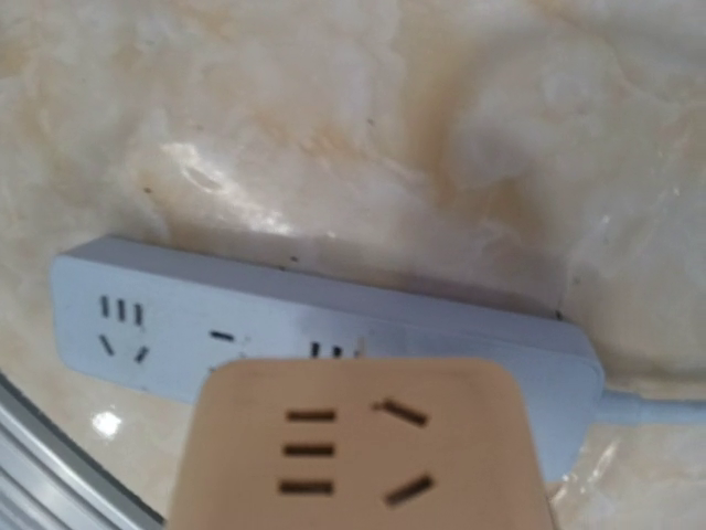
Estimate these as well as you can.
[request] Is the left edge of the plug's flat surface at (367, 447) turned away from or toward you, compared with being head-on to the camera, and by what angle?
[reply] Toward by 1 degree.
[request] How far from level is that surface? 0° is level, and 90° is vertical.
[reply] 73 degrees.
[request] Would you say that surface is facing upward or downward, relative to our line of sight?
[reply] Up.
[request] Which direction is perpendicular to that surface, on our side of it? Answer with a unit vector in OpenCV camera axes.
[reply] x=-0.01, y=-0.80, z=-0.60
